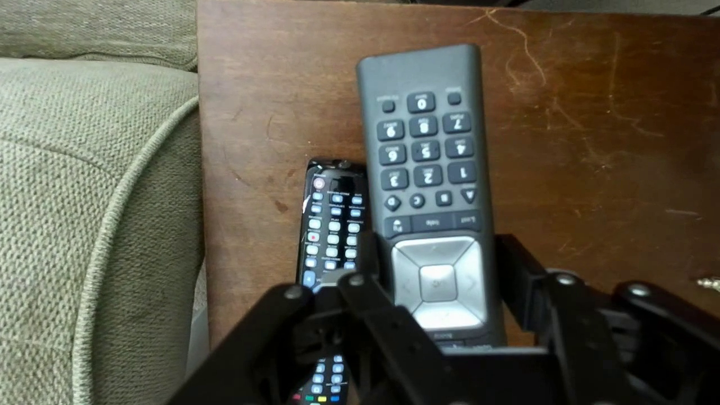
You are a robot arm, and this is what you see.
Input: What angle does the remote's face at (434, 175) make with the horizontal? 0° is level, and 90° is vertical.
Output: 13 degrees
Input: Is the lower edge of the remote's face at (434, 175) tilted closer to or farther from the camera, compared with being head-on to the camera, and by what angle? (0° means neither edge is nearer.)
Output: Closer by 5 degrees
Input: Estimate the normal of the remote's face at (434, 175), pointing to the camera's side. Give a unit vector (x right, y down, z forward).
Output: [-0.10, -0.03, -0.99]
